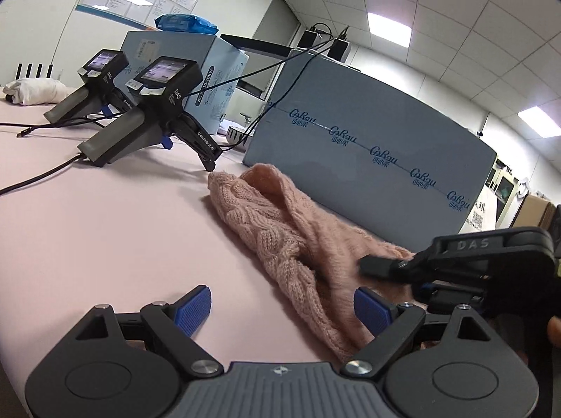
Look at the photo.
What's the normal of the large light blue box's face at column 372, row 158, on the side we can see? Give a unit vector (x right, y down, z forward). [-0.33, 0.18, -0.93]
